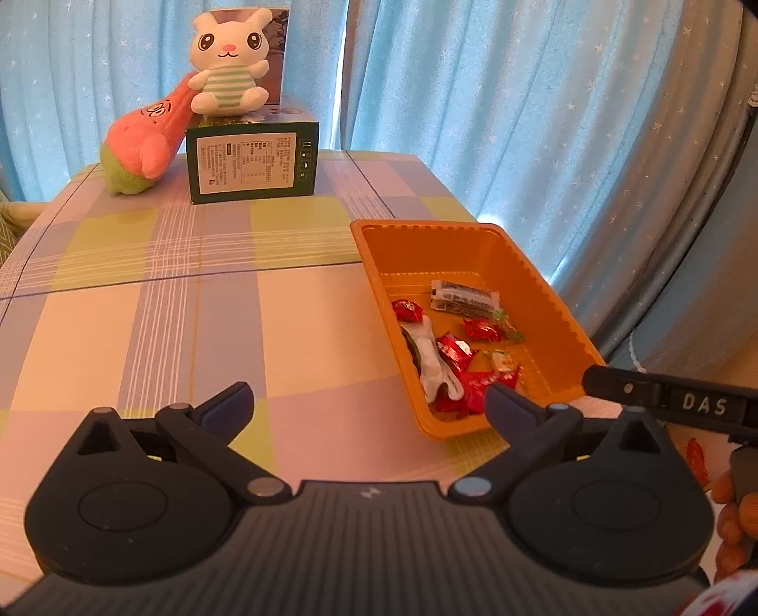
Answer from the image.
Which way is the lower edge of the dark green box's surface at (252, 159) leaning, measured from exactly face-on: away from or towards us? Away from us
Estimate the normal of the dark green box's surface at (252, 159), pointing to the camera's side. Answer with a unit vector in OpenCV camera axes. [0.34, 0.66, -0.67]
